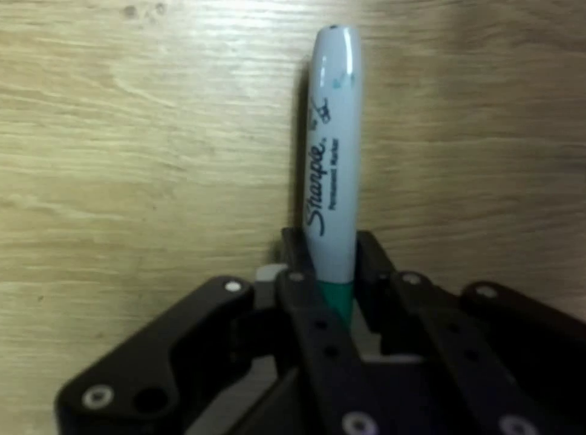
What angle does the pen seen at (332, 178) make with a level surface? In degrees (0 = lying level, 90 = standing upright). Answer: 6°
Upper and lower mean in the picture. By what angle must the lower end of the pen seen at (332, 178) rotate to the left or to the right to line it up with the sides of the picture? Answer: Turn it to the right by 1°
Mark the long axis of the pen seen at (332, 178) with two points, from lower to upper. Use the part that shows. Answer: (330, 321) and (334, 25)
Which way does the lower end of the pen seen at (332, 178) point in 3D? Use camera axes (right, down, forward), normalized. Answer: [-0.01, 0.99, 0.11]
